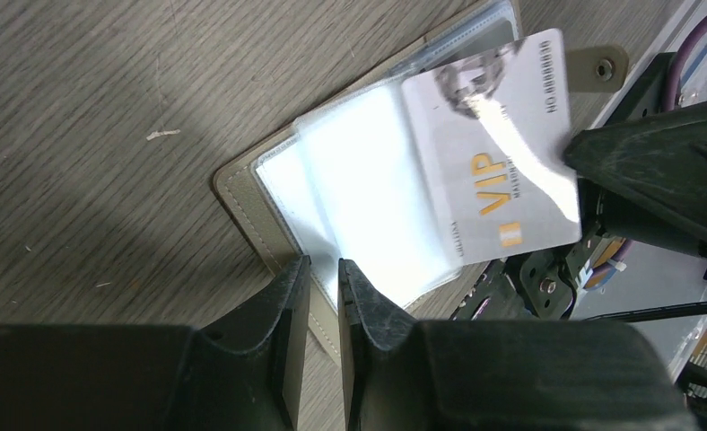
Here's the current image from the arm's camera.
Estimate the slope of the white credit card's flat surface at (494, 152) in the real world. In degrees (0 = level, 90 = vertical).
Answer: 42°
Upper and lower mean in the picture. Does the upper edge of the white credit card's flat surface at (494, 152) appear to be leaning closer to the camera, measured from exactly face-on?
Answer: yes
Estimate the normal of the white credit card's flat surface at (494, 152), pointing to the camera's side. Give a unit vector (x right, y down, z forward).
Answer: (-0.10, 0.44, -0.89)
